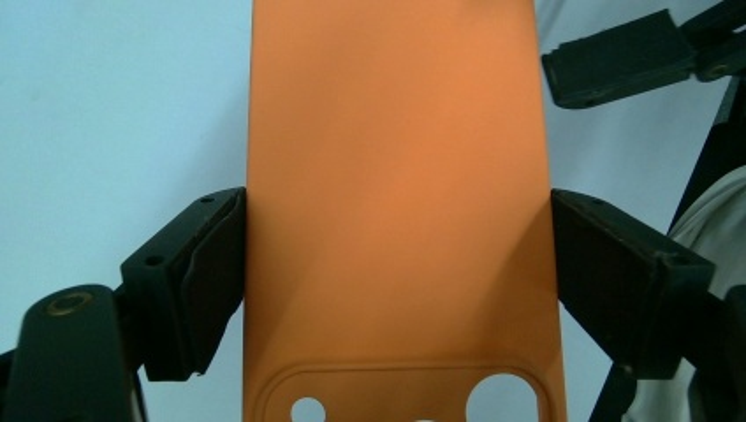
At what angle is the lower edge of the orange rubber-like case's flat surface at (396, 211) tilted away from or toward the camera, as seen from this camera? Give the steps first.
Normal (right, down, forward): x=0.01, y=-0.13, z=-0.99
Result: toward by 8 degrees
